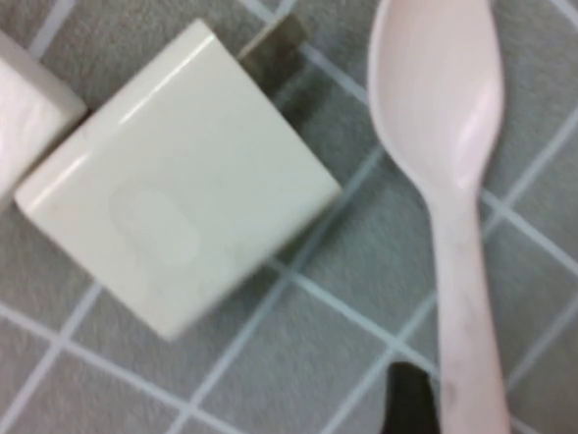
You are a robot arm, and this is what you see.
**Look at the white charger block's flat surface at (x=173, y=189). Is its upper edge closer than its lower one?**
yes

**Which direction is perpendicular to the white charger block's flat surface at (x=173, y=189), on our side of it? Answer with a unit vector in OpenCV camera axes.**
(0.13, 0.27, -0.95)

